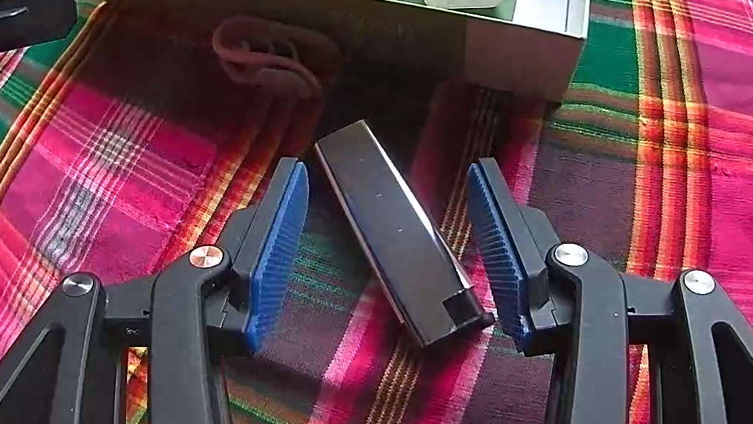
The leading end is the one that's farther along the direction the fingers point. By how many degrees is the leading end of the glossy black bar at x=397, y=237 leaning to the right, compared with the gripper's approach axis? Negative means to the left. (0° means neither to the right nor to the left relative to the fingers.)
-31

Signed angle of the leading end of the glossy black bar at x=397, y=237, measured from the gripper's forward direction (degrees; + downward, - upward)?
-32

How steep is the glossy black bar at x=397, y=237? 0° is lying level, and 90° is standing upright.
0°

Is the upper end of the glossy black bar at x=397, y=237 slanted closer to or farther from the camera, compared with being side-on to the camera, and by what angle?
18° farther

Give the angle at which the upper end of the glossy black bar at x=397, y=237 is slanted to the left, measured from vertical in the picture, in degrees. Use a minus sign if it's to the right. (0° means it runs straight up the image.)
30

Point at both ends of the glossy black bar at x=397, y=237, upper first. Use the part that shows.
x=337, y=129 and x=460, y=342

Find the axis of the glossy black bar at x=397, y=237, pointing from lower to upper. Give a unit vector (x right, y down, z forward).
[-0.45, -0.82, 0.36]

